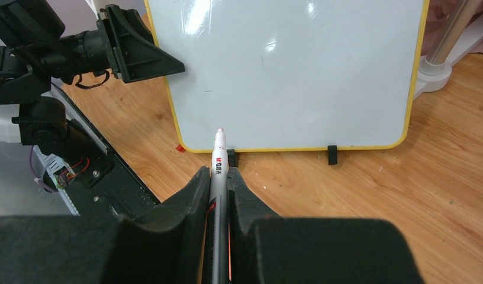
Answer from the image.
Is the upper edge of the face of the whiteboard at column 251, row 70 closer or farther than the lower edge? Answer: Closer.
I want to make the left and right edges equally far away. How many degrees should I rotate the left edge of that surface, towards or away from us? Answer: Turn it towards us by 11°.
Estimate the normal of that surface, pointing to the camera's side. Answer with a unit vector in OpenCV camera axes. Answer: x=-0.23, y=0.41, z=-0.88
